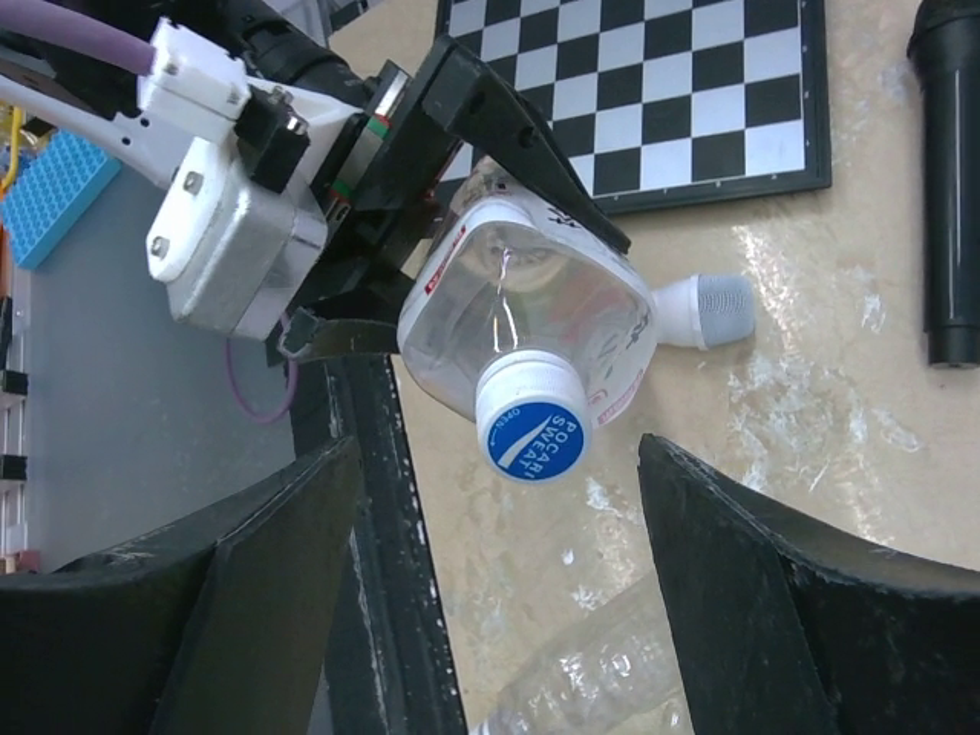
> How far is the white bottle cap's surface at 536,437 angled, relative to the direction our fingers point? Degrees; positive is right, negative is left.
4
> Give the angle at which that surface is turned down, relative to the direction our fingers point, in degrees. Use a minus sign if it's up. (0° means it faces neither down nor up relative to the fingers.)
-28
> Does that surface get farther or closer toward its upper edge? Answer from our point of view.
Closer.
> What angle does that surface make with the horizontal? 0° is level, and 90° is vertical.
44 deg.
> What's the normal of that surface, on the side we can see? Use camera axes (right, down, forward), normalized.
[0.05, 0.37, -0.93]
